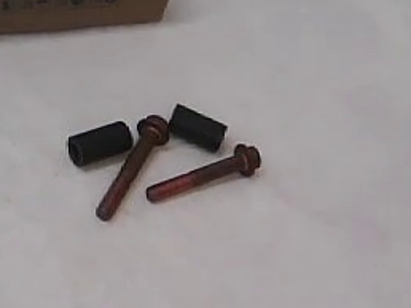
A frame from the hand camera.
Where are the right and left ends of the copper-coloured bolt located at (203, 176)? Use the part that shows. (260, 155) and (147, 197)
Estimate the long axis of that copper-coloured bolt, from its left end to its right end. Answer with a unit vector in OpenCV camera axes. x=0.84, y=-0.30, z=0.45
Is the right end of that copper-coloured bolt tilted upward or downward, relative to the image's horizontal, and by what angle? 20 degrees up
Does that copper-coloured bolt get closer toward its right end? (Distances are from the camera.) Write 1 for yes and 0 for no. 0
